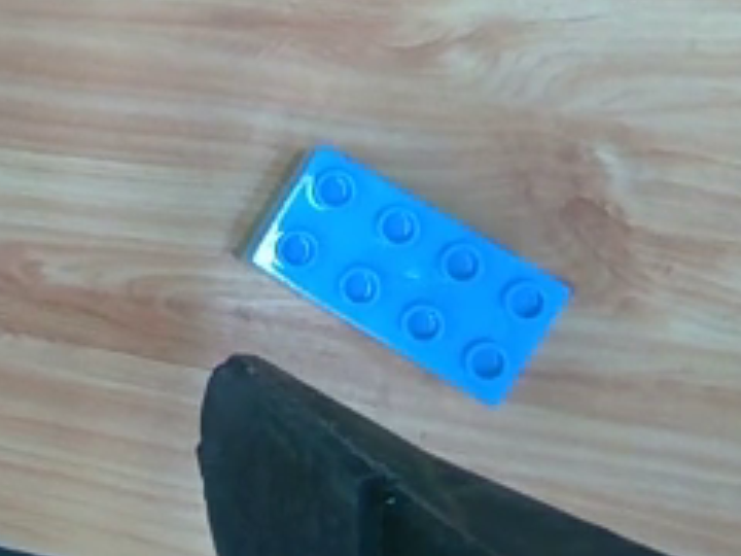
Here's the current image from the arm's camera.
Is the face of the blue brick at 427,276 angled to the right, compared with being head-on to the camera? yes
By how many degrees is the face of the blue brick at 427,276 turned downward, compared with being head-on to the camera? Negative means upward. 3
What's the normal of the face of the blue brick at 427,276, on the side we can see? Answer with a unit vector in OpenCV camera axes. x=0.13, y=0.06, z=-0.99
